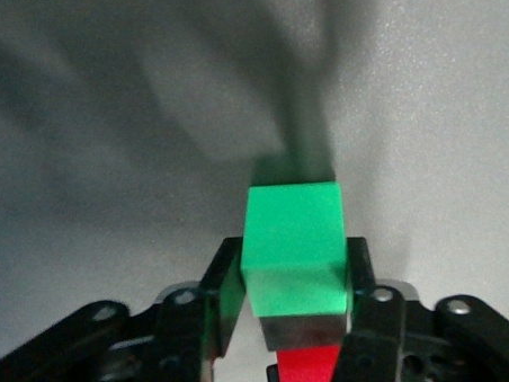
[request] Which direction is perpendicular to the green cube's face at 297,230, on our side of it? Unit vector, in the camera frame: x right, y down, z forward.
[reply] (-0.10, -0.72, -0.69)
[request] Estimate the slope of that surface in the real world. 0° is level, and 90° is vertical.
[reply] 84°
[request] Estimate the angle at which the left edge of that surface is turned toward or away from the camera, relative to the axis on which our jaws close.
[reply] 1° toward the camera
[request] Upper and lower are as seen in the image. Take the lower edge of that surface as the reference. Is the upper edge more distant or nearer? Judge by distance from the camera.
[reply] More distant
